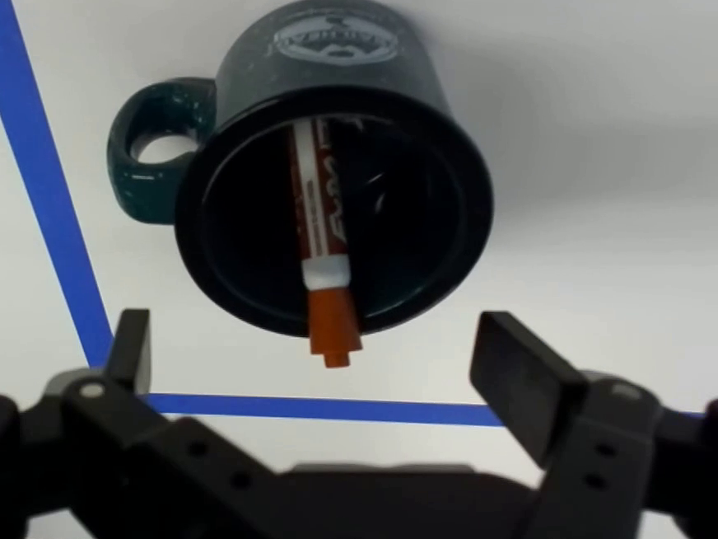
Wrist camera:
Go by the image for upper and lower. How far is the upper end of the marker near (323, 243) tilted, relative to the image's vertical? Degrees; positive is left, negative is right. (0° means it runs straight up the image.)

7

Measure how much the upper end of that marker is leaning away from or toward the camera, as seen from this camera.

7 degrees away from the camera

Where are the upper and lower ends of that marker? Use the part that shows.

(307, 119) and (338, 366)

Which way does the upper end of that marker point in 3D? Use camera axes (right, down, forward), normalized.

[-0.12, -0.99, 0.07]

